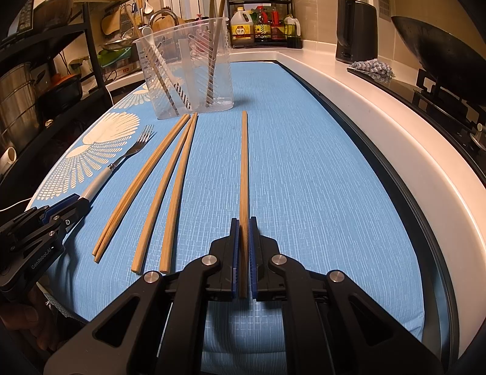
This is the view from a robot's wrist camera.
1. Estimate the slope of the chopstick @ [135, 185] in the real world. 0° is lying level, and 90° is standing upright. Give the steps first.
Ends: upper [188, 115]; lower [94, 261]
Axis, lower to upper (right, down, forward): x=0.13, y=-0.72, z=0.69
Up: x=-0.07, y=-0.69, z=-0.72
Result: 1 deg
